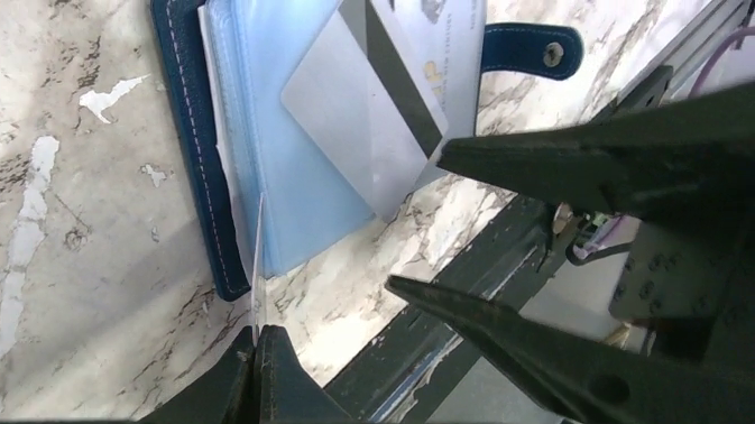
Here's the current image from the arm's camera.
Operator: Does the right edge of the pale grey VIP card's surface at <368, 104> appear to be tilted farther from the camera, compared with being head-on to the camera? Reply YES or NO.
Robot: YES
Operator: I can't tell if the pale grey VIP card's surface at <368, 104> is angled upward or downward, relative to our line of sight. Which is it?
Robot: Down
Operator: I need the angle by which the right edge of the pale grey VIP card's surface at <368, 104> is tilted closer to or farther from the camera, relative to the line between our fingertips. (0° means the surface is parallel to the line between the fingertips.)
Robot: 38° farther
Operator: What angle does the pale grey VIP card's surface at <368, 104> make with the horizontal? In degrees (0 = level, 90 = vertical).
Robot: 2°
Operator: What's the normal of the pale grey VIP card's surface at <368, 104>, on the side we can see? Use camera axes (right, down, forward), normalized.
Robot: (0.75, 0.30, -0.59)
